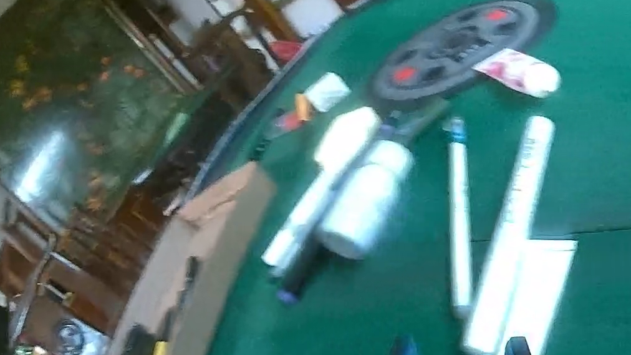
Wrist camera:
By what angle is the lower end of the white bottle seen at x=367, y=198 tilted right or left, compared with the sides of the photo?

27° left

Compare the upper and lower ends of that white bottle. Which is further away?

the upper end

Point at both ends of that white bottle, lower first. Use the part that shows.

x=339, y=255 and x=397, y=142

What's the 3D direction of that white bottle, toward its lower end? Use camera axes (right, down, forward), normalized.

[-0.46, 0.74, -0.49]

